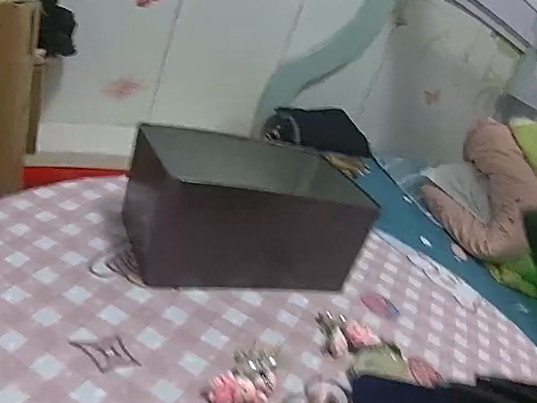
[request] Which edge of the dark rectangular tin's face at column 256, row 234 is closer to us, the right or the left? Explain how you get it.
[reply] Normal (right, down, forward): [0.39, 0.48, -0.79]
Result: the left edge
